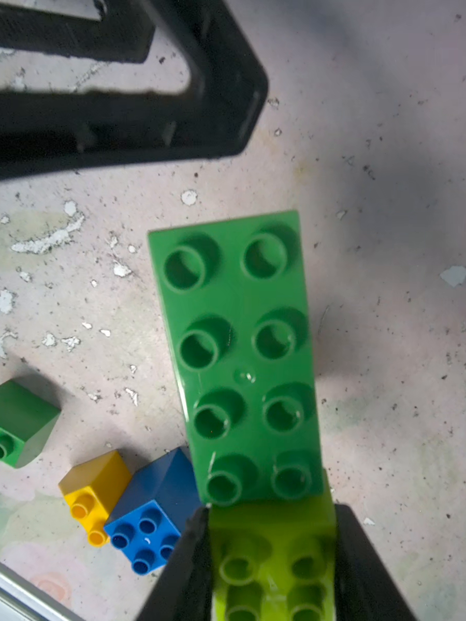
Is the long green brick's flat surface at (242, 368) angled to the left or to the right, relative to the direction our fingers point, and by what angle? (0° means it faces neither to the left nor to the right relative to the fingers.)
1° right
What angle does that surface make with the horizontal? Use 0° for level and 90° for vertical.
4°
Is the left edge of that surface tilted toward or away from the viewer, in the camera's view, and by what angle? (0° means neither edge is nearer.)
3° away
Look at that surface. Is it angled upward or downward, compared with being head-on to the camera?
down
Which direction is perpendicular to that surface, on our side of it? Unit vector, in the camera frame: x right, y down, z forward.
(-0.07, 0.26, -0.96)
